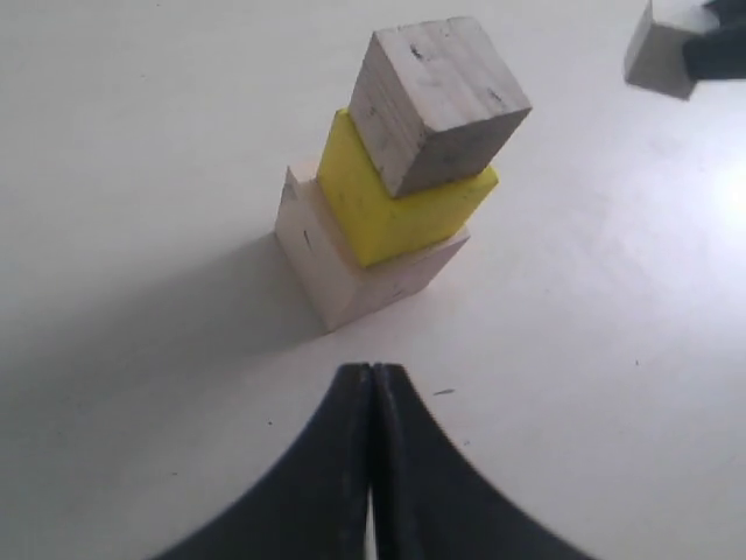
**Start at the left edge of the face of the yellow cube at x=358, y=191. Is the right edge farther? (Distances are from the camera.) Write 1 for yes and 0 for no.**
0

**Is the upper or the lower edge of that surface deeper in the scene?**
Lower.

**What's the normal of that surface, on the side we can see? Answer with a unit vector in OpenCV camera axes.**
(-0.85, 0.34, -0.40)

